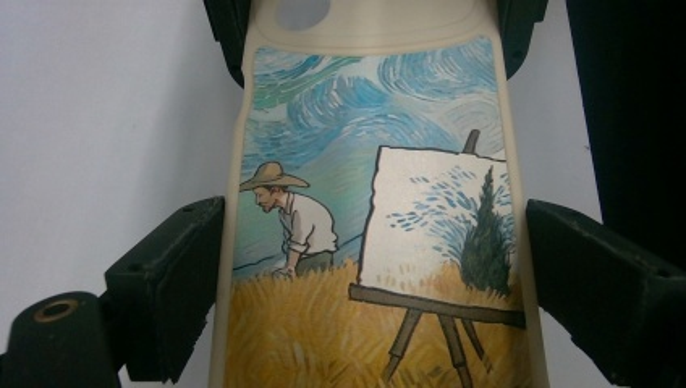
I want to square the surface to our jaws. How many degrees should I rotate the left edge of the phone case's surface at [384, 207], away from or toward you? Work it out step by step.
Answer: Normal (right, down, forward): (-0.01, -0.28, -0.96)
Line between the fingertips: (1.00, 0.00, 0.00)
Result: turn it toward me by 1°
